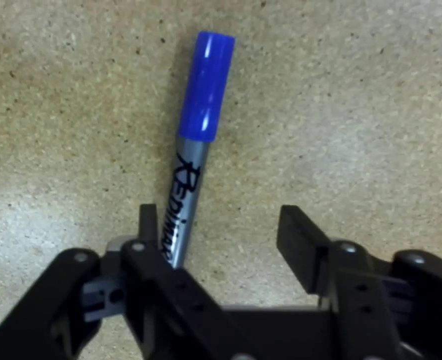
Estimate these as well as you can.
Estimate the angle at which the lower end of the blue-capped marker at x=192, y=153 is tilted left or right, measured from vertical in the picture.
12° left
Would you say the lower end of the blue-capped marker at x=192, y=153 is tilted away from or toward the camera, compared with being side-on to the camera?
away from the camera
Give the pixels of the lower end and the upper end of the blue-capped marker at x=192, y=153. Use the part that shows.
x=168, y=266 and x=218, y=33
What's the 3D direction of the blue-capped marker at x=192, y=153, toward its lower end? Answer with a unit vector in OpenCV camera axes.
x=-0.23, y=0.94, z=0.27
